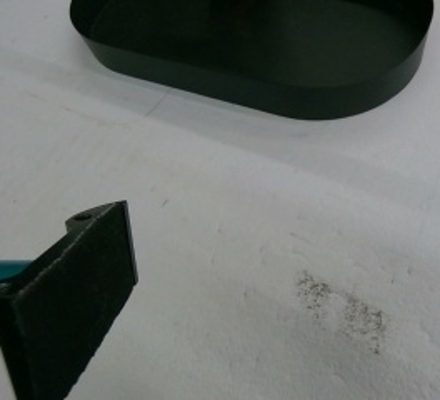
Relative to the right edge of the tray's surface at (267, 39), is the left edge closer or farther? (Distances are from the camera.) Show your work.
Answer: Normal (right, down, forward): (-0.24, -0.47, -0.85)
Result: farther
